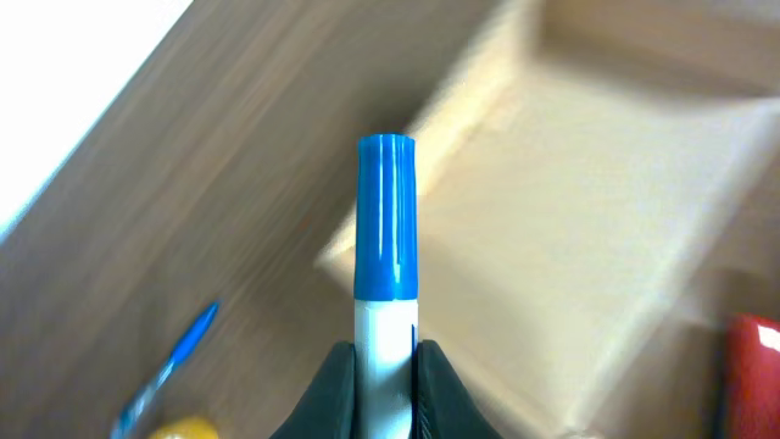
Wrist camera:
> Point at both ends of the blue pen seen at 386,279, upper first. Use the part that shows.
385,134 and 386,438
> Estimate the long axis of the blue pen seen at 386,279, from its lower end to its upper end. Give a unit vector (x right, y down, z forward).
[0.00, -0.98, 0.19]
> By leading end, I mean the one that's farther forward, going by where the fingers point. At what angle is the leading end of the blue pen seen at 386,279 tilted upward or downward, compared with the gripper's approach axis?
upward by 53°
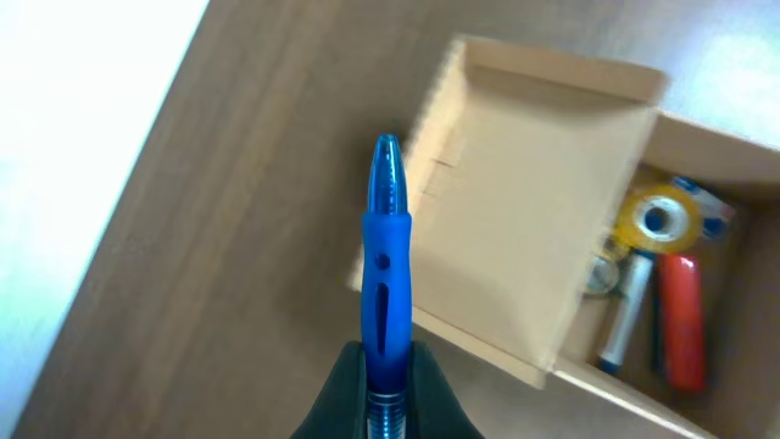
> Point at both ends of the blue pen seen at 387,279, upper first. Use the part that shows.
388,134 and 386,438
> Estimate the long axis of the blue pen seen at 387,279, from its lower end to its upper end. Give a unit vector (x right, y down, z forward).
[0.01, -1.00, 0.04]
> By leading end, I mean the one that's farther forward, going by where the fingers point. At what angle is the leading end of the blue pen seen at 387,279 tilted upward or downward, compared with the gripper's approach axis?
upward by 62°
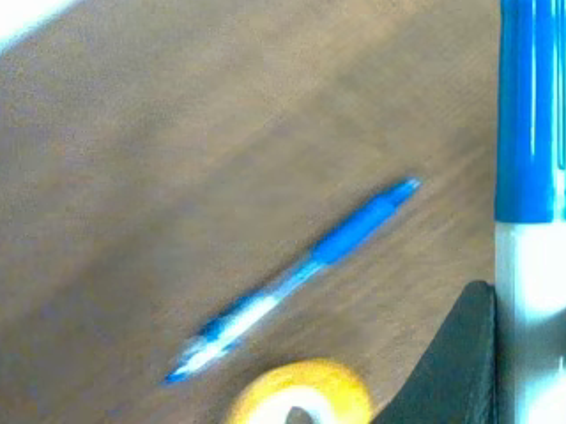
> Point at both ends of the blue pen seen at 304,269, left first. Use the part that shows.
163,379 and 418,180
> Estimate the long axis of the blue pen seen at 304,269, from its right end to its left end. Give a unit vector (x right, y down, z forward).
[-0.73, 0.59, 0.34]
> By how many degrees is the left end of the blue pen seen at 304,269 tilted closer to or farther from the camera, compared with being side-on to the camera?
farther from the camera by 23°
